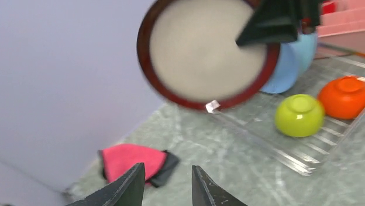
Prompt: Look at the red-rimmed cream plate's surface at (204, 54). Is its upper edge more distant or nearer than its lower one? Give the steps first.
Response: Normal (right, down, forward): (-0.08, 0.51, -0.85)
Result: Nearer

